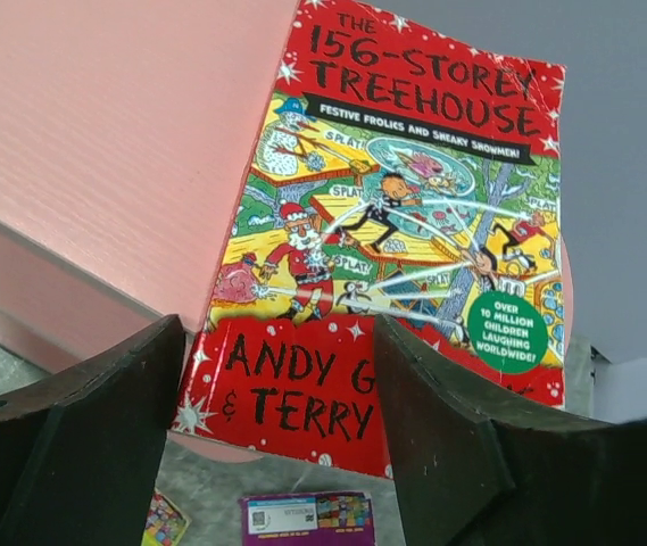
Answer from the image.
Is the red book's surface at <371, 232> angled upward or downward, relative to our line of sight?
Upward.
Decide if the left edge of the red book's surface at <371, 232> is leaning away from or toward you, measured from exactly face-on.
Toward me.
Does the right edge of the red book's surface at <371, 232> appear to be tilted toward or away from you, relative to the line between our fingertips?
Away from me.
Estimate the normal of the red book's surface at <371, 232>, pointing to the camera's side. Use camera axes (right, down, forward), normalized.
x=0.24, y=-0.31, z=-0.92
